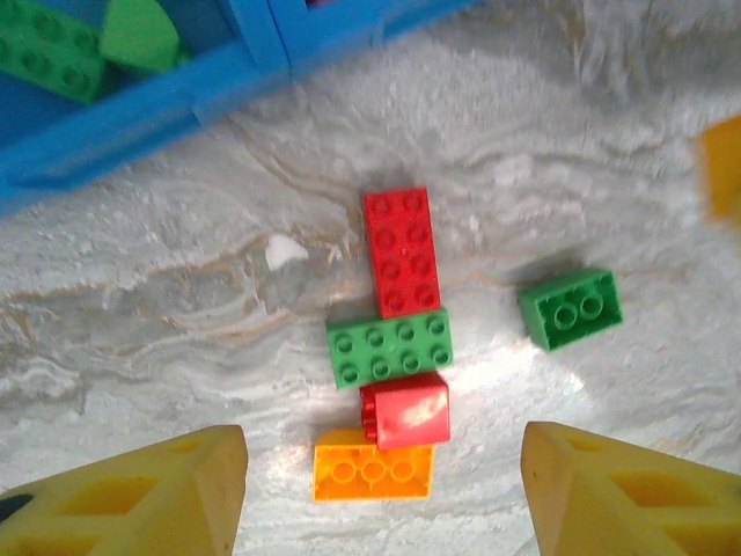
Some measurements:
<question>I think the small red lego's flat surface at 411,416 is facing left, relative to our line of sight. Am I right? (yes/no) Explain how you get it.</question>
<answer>Normal (right, down, forward): [0.14, 0.14, -0.98]
Result: no</answer>
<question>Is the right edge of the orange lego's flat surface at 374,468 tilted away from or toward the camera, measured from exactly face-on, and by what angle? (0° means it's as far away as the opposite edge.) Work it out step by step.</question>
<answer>Normal (right, down, forward): [0.11, 0.10, -0.99]
Result: 8° away</answer>
